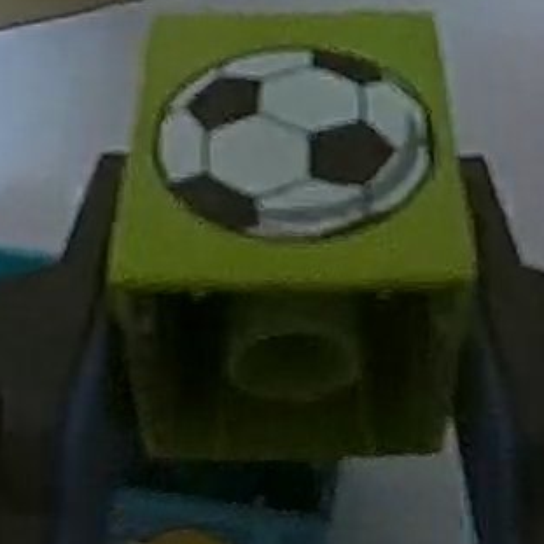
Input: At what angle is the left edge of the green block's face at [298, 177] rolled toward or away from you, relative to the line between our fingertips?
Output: 1 deg away.
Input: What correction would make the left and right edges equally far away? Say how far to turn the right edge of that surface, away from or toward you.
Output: 0 deg.
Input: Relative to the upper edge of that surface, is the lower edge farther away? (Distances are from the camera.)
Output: No.
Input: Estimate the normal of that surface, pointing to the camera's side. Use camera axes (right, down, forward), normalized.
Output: (-0.02, -0.58, -0.82)
